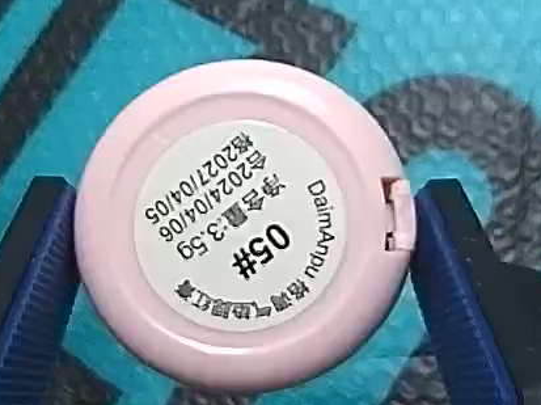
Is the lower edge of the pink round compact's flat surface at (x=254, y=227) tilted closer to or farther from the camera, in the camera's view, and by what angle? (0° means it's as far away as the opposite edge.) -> 4° closer to the camera
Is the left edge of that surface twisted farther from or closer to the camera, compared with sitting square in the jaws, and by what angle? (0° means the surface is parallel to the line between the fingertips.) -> 6° farther from the camera
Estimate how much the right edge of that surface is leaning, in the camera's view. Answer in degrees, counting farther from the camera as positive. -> -6
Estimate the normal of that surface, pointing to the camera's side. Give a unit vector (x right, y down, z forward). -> (-0.08, -0.10, -0.99)
